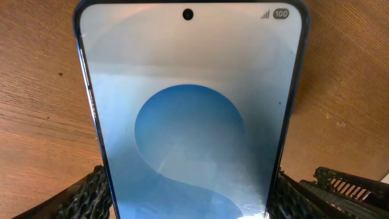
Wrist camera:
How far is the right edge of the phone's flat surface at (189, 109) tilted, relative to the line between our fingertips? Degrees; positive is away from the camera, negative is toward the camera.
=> -2
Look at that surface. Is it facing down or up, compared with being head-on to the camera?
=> down
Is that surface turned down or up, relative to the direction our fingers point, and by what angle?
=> up by 3 degrees
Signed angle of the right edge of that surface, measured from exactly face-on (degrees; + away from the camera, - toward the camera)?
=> -4
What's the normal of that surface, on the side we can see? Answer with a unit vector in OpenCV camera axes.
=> (-0.04, 0.39, -0.92)
